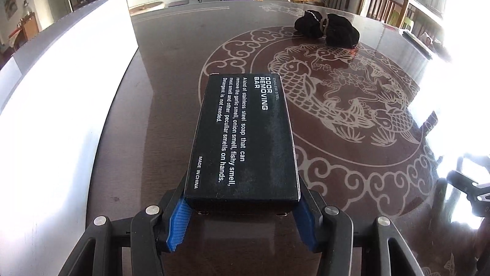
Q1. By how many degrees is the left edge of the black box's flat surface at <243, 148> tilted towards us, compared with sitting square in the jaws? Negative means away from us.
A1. -4

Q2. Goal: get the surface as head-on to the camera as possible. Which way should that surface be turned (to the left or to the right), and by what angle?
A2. turn it to the right by 3 deg

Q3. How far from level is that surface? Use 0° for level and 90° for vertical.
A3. 4 deg

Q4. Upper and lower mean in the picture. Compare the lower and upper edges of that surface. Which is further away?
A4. the upper edge

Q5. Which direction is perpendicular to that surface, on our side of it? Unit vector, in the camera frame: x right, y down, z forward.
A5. (-0.04, -0.57, -0.82)

